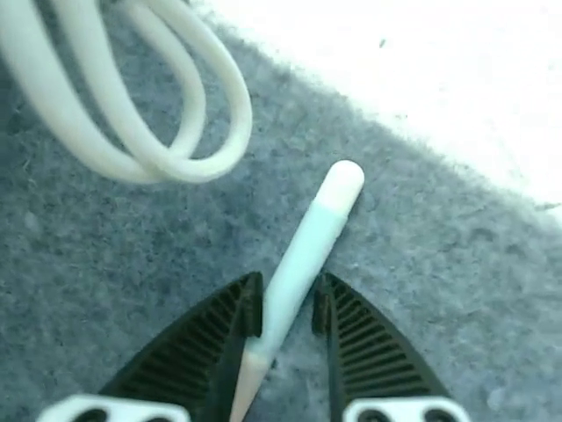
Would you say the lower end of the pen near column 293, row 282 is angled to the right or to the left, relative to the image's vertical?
to the left

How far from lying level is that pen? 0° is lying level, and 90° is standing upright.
1 deg

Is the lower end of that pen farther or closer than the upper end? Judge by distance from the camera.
farther

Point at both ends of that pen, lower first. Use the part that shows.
column 229, row 421 and column 349, row 160

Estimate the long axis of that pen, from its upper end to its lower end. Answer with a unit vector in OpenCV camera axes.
[-0.41, 0.91, 0.08]

